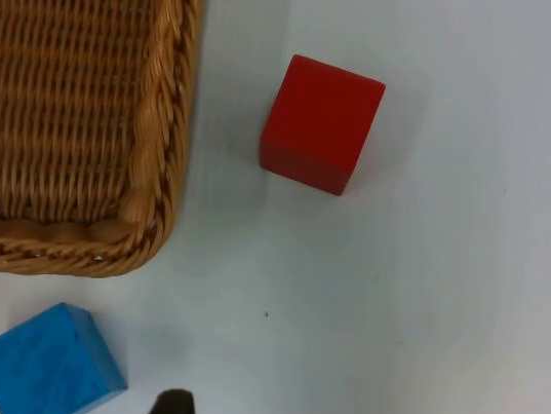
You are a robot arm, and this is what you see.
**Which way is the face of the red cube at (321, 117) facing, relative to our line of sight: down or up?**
up

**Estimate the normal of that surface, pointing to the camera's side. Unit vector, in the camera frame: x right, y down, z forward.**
x=0.04, y=-0.23, z=-0.97

